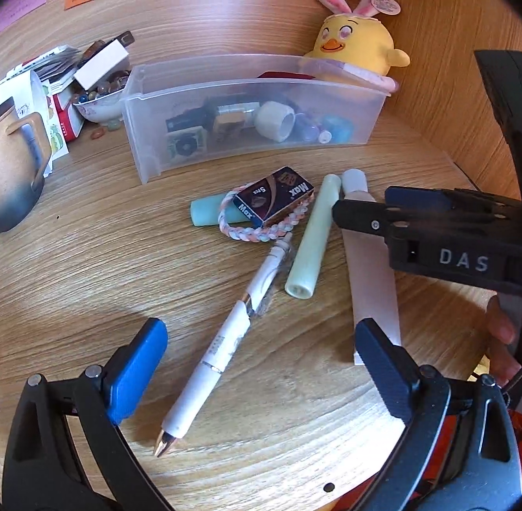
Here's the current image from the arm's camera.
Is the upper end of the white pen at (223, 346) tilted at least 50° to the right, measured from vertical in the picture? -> no
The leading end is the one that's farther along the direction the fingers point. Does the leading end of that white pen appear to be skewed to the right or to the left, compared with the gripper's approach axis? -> right
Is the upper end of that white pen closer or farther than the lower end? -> farther
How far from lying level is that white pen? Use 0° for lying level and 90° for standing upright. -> 0°
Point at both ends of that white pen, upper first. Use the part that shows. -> (289, 232) and (155, 456)
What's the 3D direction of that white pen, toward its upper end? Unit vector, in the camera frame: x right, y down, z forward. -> [0.45, -0.72, 0.53]
